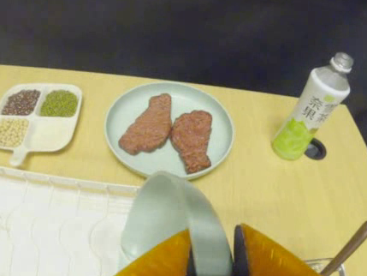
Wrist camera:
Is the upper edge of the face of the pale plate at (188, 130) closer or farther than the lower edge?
farther

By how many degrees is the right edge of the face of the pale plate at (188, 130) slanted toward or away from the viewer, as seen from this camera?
8 deg away

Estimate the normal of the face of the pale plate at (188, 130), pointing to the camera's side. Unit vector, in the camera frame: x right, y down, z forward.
[0.10, -0.62, -0.78]

